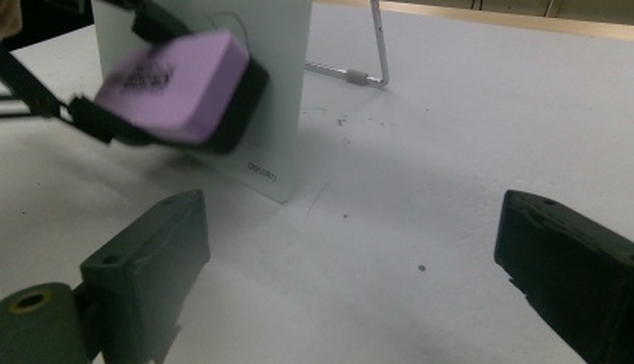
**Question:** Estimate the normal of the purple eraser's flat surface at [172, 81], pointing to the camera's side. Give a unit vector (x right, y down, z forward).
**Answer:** x=-0.48, y=-0.39, z=-0.78

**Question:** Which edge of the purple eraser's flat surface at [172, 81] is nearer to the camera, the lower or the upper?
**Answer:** lower

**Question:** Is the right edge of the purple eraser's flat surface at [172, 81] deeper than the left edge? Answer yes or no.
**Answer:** no

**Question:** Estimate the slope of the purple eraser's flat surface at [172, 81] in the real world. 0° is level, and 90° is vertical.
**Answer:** 30°

